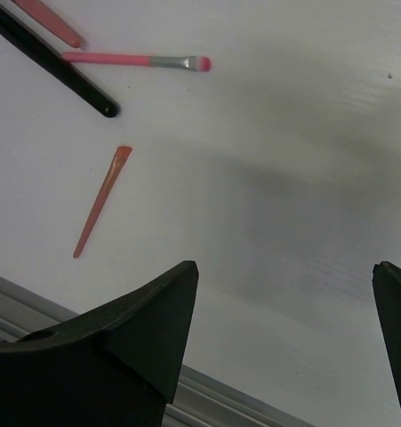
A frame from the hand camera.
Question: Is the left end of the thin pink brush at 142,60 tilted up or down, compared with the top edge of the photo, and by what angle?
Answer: 3 deg up

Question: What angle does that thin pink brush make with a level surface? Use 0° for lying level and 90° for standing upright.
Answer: 0 deg

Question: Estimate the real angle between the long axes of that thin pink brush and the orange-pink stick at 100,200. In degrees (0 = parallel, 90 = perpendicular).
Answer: 60 deg

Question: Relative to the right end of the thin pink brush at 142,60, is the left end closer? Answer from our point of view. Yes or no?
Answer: No

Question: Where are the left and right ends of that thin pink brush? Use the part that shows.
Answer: 63,56 and 211,64

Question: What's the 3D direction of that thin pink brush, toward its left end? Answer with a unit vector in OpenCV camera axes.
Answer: x=-0.88, y=-0.15, z=0.46

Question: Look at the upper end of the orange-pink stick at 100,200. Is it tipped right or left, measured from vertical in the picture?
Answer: Right

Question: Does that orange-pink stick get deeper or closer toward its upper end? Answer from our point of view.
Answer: Closer

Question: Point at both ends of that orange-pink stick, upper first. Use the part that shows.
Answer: 126,145 and 74,257

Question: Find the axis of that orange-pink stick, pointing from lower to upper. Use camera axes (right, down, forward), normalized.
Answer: x=0.45, y=-0.75, z=-0.49

